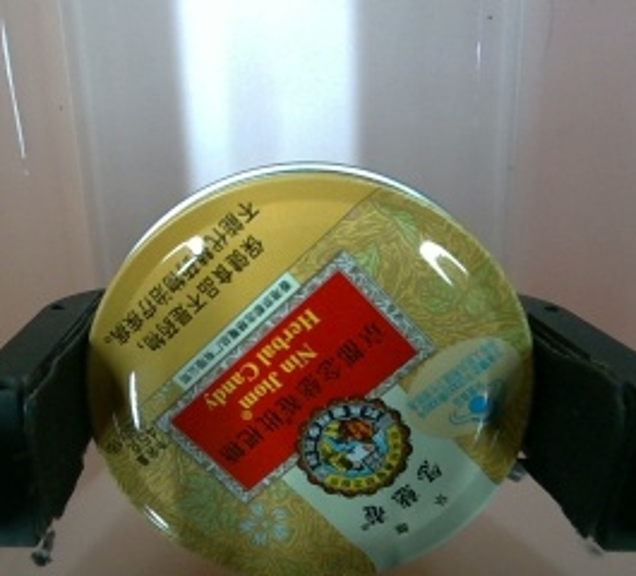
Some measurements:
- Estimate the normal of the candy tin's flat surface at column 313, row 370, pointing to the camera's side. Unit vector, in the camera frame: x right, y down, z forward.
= (0.09, 0.23, -0.97)
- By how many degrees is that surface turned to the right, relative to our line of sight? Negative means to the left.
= 5
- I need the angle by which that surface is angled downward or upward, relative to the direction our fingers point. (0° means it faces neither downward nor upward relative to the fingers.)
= upward by 5°
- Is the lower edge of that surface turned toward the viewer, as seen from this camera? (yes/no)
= no
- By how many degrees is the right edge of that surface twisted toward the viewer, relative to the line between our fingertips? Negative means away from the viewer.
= 3
